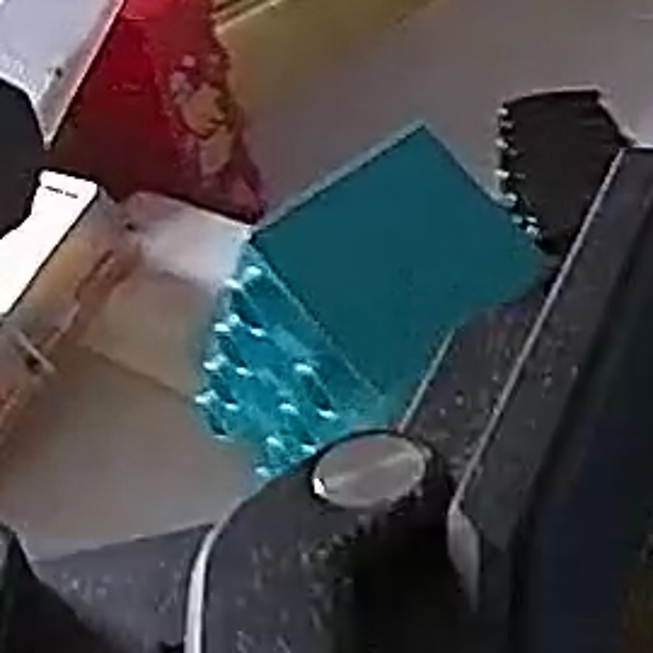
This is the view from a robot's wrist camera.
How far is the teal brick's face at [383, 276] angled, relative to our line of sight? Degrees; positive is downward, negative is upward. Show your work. Normal (right, down, forward): x=0.26, y=-0.29, z=-0.92
Result: -20
